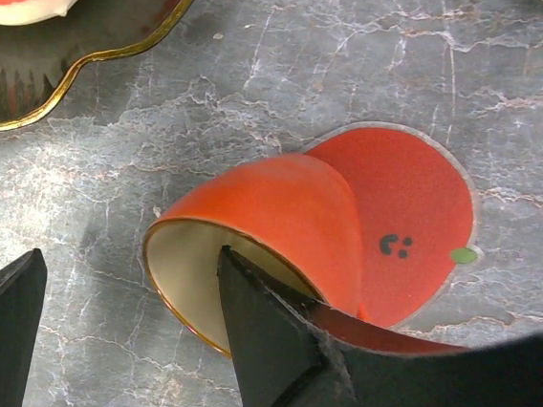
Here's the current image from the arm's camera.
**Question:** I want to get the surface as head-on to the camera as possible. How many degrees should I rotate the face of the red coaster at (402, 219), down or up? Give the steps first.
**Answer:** Normal (right, down, forward): (0.22, 0.09, -0.97)
Result: turn it 8 deg up

